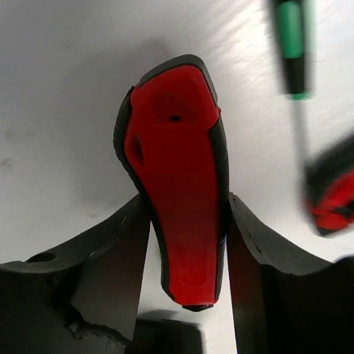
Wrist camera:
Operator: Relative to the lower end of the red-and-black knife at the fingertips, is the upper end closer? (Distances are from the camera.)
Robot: Yes.
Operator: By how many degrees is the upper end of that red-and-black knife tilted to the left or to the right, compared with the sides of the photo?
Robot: 8 degrees left.
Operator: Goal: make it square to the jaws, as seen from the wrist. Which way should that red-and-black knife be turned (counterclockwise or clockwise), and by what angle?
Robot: Turn it 5 degrees CW.
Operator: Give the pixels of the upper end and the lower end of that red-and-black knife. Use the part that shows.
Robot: 163,57 and 199,310
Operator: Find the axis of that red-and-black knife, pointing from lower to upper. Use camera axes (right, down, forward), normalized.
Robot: [-0.12, -0.77, -0.63]
